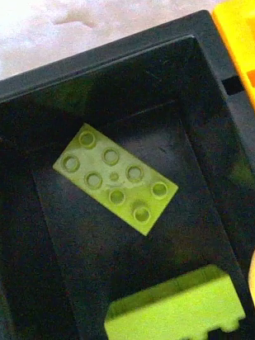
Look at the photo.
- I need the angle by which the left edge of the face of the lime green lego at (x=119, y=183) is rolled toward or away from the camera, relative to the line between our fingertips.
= away from the camera by 3°
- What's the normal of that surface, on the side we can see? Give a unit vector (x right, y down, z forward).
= [-0.02, -0.11, -0.99]
